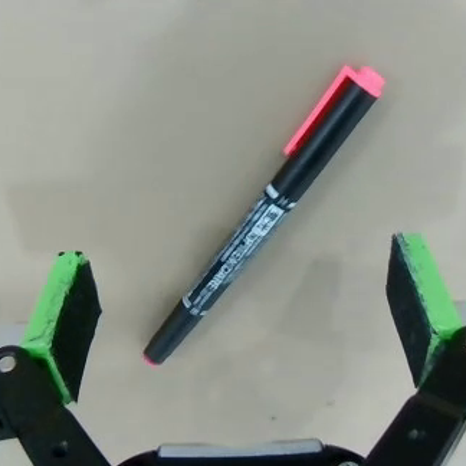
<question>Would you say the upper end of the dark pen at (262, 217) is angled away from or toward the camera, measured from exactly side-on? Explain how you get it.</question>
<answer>Ends: upper (370, 66); lower (150, 364)
Axis, lower to upper (right, down, forward): (0.54, -0.74, -0.39)
Result: toward the camera</answer>
